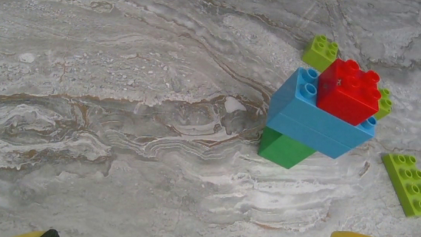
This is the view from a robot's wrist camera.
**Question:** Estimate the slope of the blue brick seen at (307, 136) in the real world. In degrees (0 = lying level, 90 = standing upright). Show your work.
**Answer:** Ends: left (270, 117); right (347, 156)
Axis, right to left (right, down, forward): [-0.90, -0.45, 0.00]
Up: [0.37, -0.52, -0.77]
Result: 6 degrees

